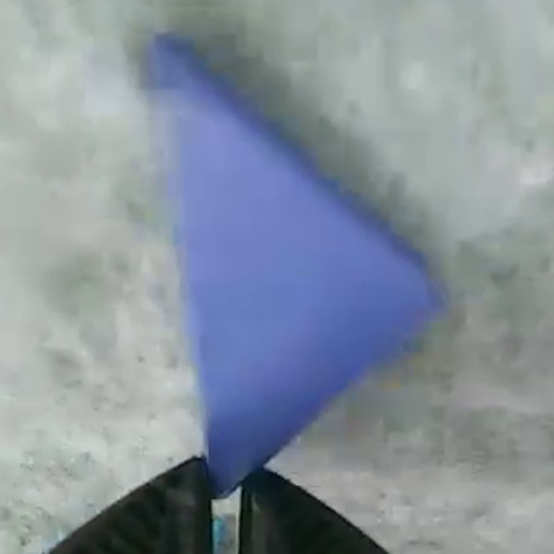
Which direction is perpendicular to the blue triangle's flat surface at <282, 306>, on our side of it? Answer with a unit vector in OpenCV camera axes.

[-0.15, 0.43, -0.89]

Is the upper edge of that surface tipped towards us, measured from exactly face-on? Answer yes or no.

Yes

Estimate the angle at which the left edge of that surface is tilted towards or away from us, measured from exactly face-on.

10° away from us

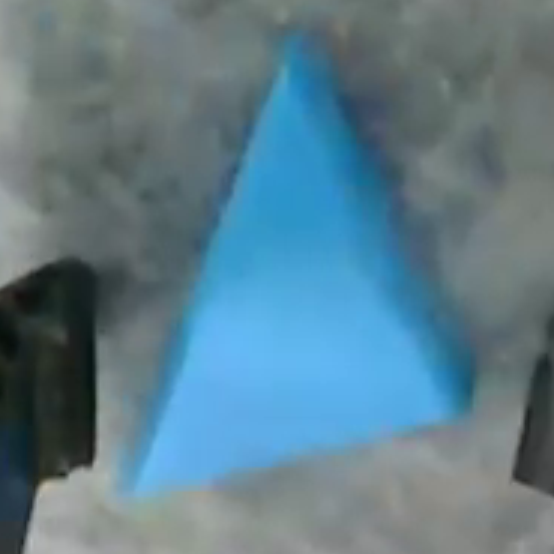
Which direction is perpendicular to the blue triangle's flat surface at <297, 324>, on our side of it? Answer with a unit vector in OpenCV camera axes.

[0.00, 0.67, -0.74]

